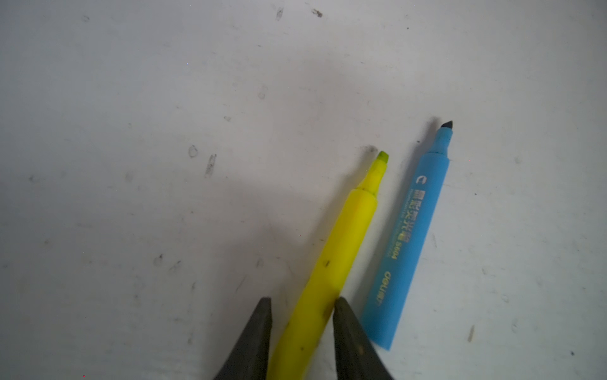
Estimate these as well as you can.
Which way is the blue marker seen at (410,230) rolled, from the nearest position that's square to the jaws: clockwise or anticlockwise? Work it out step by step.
Ends: upper (449,120); lower (372,340)
Axis, lower to upper (right, down, forward): x=0.45, y=-0.86, z=0.22
Fingers: x=-0.02, y=-0.47, z=0.88
Result: Clockwise
